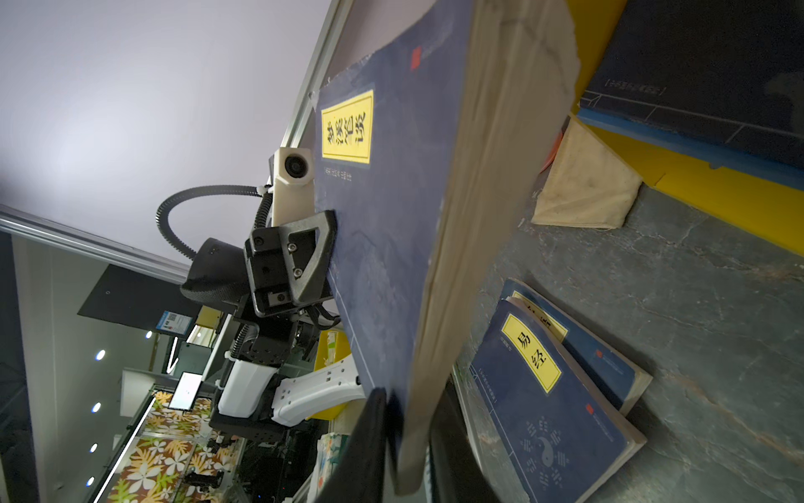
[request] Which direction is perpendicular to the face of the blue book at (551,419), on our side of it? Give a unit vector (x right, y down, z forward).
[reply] (-0.91, -0.29, -0.28)
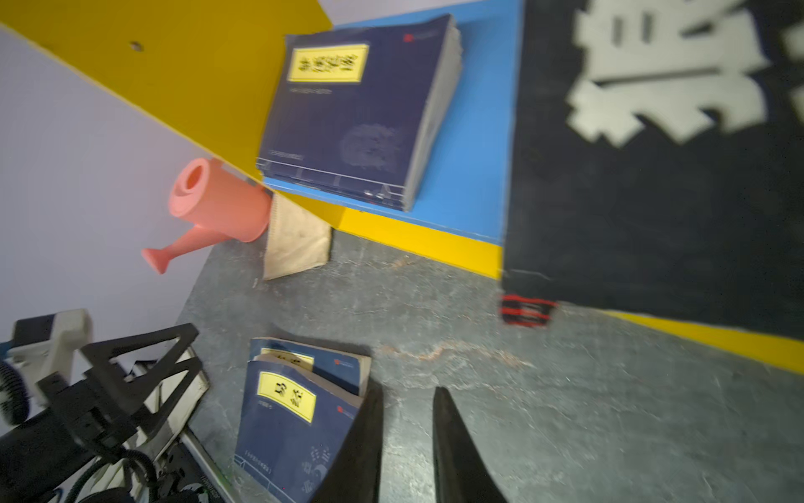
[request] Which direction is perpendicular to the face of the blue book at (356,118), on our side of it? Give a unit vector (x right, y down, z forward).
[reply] (-0.50, -0.13, -0.86)
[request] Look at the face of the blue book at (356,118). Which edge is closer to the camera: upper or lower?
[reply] the lower edge
